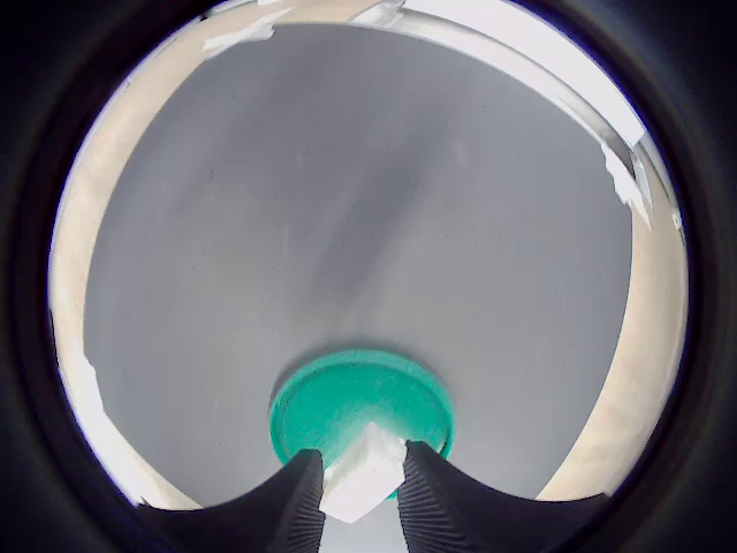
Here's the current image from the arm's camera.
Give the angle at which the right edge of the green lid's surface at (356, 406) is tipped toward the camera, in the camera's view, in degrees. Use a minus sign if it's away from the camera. 2
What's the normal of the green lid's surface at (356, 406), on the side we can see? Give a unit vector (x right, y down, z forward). (0.00, -0.09, -1.00)
